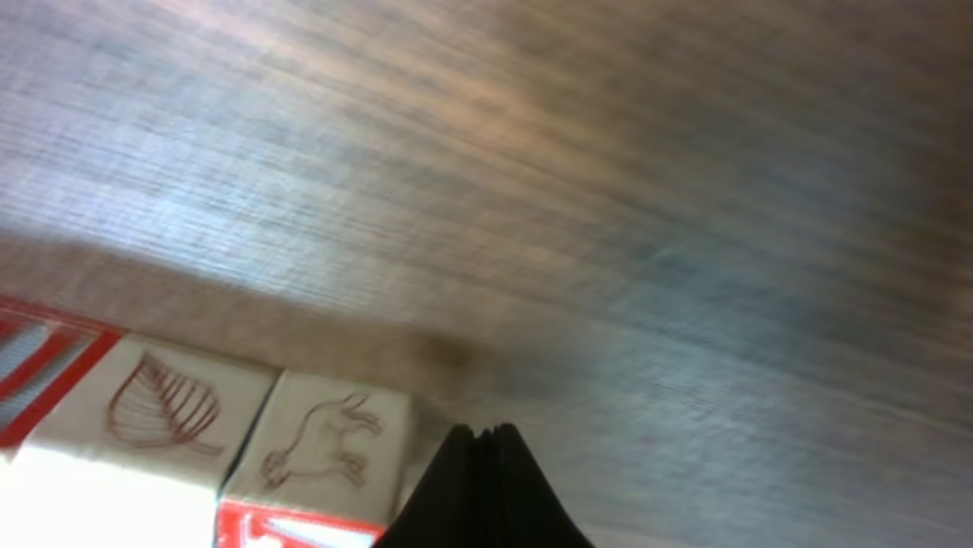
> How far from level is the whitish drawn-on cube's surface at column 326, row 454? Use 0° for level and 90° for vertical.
87 deg
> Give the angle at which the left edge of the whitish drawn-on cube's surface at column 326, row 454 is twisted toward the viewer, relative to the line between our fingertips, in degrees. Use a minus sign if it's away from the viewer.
17
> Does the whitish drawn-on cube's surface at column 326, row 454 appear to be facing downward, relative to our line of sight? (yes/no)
No
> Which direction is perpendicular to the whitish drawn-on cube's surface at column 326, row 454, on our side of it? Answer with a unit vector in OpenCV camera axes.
[0.30, -0.76, -0.57]
